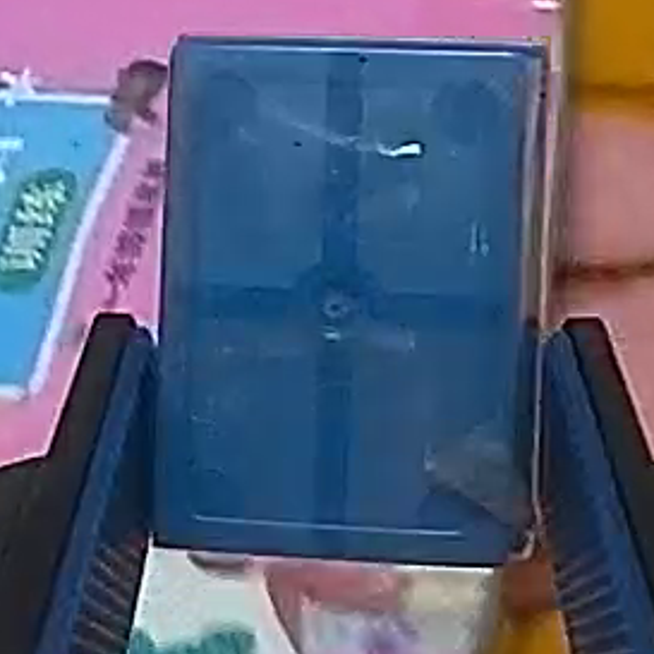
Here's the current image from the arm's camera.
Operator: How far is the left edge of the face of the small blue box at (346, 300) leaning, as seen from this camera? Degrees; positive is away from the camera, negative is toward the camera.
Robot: 10
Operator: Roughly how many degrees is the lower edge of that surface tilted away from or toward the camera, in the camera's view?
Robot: 5° away from the camera.
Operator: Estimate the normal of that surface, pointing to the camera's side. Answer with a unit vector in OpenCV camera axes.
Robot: (-0.19, 0.11, -0.98)
